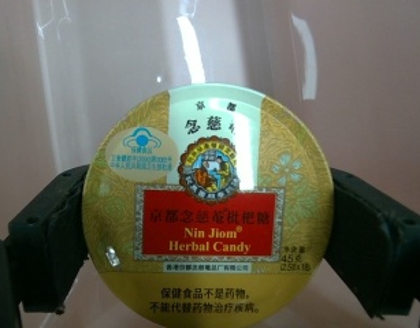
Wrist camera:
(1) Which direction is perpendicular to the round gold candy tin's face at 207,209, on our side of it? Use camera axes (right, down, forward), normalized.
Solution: x=0.16, y=0.08, z=-0.98
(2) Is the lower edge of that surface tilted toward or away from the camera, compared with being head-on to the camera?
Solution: away from the camera
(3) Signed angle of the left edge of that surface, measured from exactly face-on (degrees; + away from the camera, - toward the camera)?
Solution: -9
